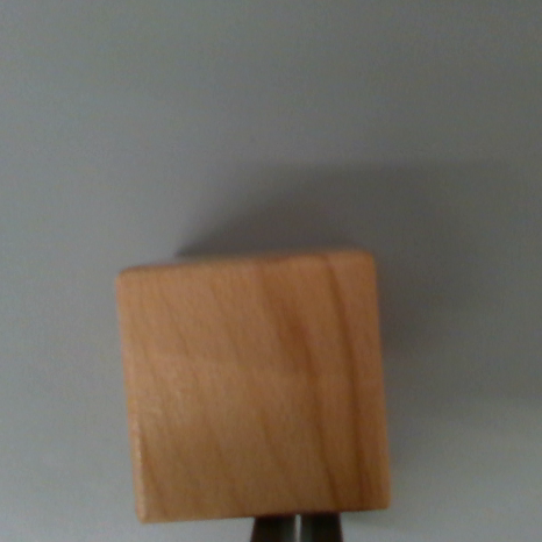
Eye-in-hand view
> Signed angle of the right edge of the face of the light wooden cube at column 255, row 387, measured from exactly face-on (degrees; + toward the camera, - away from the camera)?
5
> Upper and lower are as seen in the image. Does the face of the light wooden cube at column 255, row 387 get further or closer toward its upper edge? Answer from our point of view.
Closer.
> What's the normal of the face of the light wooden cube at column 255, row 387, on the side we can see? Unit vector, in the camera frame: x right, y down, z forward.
[-0.07, 0.09, -0.99]
